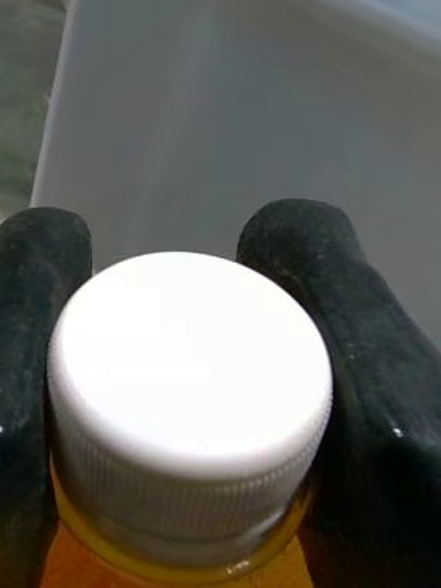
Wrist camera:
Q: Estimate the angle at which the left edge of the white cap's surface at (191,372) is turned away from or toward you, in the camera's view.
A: Toward me by 7°.
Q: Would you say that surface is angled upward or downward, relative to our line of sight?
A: Upward.
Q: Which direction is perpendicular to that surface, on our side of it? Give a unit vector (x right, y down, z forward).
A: [0.13, -0.68, -0.72]
